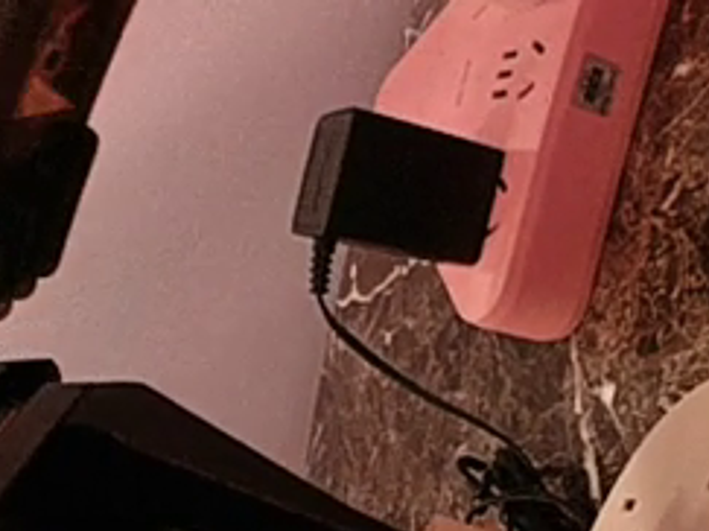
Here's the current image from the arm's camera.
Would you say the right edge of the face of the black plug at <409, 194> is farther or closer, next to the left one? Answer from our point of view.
farther
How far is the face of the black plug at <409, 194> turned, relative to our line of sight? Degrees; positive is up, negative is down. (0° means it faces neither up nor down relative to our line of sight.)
-1
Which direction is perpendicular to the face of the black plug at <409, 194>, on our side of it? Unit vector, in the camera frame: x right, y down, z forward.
x=0.42, y=0.06, z=-0.90
